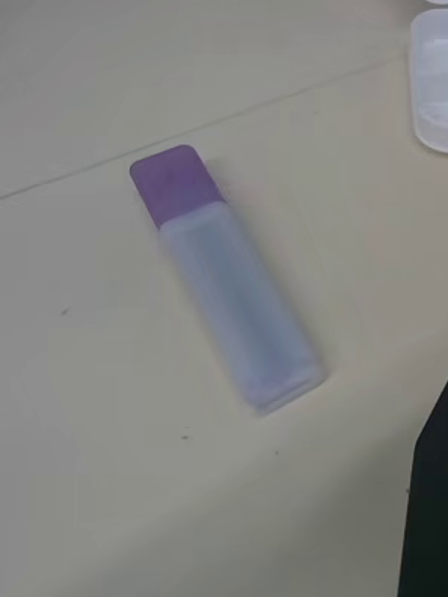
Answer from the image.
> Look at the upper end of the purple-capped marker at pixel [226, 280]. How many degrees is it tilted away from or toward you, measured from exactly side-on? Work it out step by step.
Ends: upper [159, 153]; lower [290, 399]
Axis, lower to upper (right, down, forward): (-0.38, -0.77, 0.52)
Result: 34° away from me
